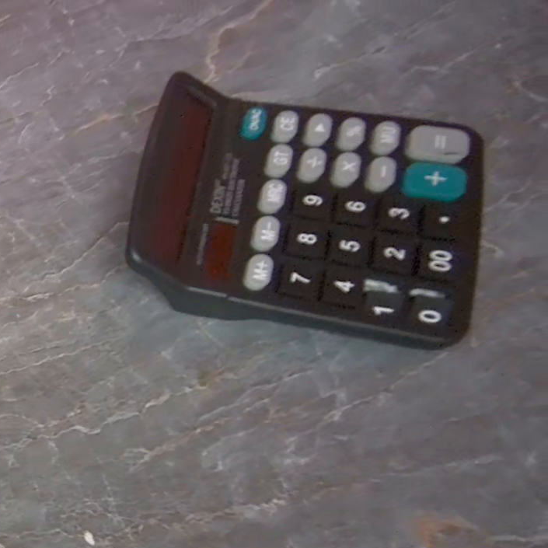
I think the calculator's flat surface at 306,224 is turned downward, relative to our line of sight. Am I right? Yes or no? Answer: no
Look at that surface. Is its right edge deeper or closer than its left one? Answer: deeper
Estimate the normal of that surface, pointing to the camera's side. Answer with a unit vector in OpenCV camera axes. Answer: [0.45, -0.53, -0.72]
